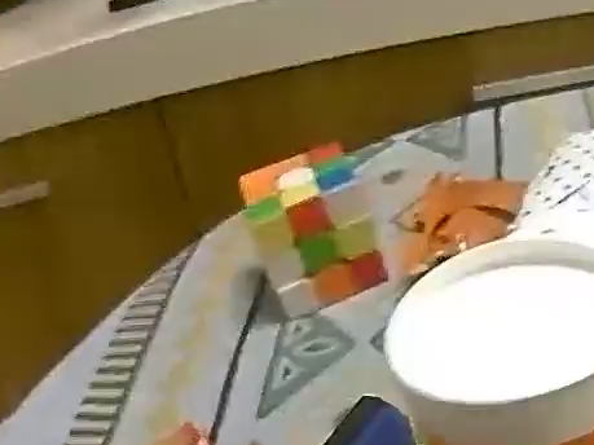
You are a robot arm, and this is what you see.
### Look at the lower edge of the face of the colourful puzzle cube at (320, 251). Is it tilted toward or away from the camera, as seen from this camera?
away

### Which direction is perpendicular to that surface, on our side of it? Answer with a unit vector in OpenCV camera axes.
x=0.12, y=0.39, z=-0.91

